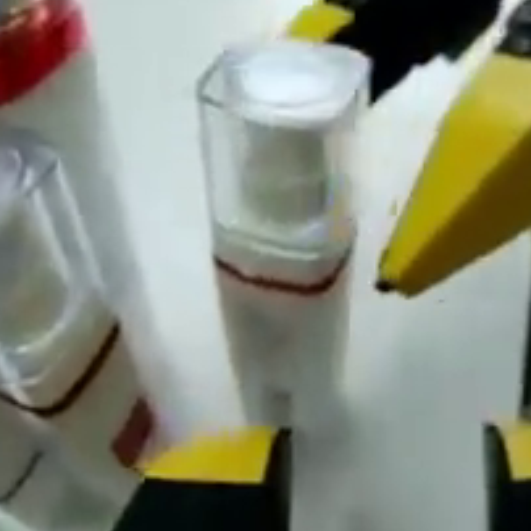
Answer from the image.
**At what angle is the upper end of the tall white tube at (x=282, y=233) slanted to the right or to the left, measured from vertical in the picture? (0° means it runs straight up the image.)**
0 degrees

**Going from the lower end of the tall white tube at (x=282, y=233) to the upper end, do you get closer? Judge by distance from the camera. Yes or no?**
yes

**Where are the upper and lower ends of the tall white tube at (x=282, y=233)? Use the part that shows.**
(x=284, y=41) and (x=286, y=424)

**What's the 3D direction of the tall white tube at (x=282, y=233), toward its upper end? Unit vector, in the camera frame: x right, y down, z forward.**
(-0.02, -0.73, -0.69)

